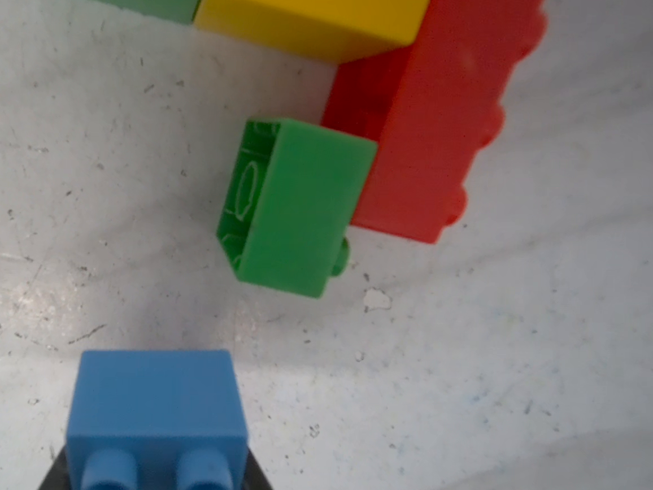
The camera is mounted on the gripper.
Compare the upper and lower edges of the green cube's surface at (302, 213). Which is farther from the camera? The lower edge.
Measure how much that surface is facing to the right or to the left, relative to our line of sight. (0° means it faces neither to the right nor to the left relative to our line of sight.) To the right by 18 deg.
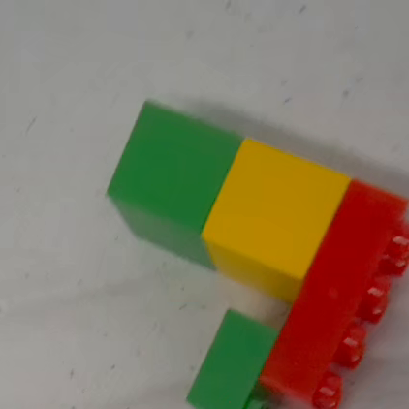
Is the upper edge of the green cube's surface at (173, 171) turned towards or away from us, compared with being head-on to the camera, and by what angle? Away from us by 30 deg.
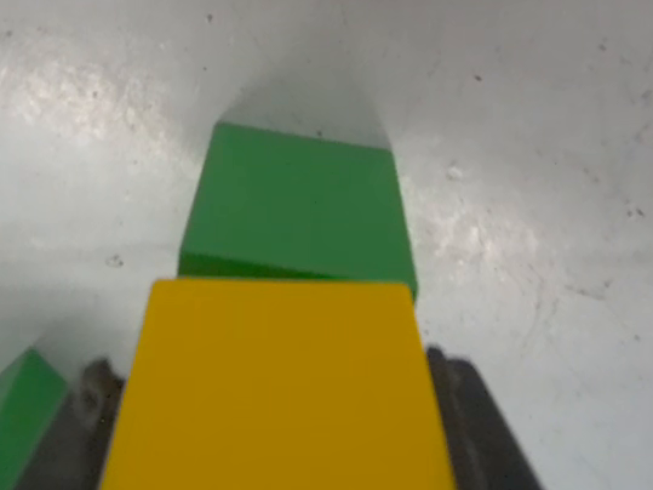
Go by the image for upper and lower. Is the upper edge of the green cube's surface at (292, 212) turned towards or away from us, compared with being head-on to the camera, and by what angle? Away from us by 55 deg.
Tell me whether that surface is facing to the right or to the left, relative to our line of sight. To the right.
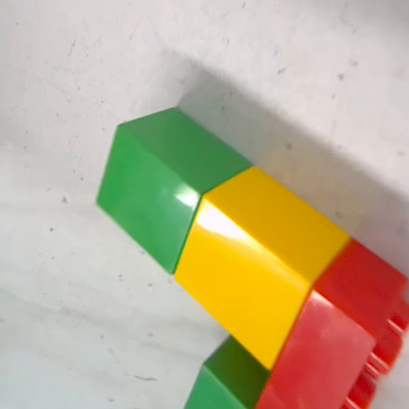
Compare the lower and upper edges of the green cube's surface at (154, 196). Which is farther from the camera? The lower edge.
